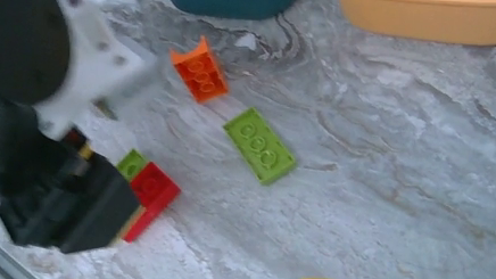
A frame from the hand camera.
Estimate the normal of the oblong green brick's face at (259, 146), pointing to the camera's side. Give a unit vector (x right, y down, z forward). [-0.29, -0.43, -0.86]
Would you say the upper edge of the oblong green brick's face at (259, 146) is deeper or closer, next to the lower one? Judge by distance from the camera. deeper
